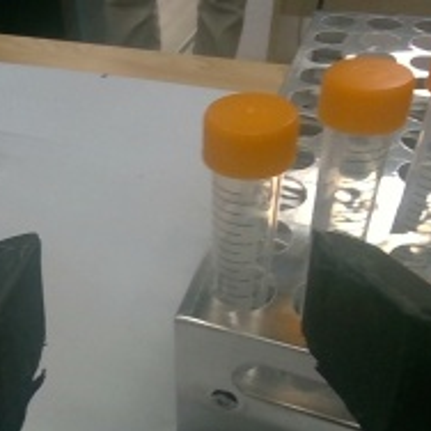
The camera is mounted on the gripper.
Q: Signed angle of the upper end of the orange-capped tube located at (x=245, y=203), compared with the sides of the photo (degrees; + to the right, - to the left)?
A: 2
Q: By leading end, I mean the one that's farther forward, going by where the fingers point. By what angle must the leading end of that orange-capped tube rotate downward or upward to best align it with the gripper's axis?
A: turn it up by 62 deg
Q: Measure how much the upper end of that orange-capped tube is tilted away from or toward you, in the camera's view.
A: toward by 40 deg
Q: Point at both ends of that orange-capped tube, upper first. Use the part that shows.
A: (x=250, y=93) and (x=241, y=308)
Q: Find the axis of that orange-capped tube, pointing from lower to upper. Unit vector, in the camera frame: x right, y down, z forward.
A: (-0.02, -0.77, -0.64)
